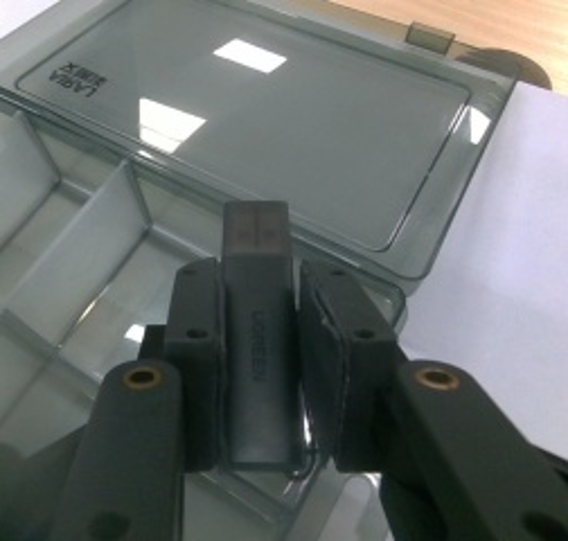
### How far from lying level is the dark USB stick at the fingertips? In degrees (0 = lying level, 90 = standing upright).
9°

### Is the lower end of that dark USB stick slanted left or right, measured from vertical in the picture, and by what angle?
4° right

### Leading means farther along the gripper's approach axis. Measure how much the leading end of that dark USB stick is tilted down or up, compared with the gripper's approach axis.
38° up

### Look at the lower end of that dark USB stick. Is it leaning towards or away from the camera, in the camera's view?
towards

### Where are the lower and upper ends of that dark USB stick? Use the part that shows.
(x=269, y=470) and (x=249, y=202)

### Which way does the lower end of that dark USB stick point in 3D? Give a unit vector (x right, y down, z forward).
[0.10, 0.83, -0.56]

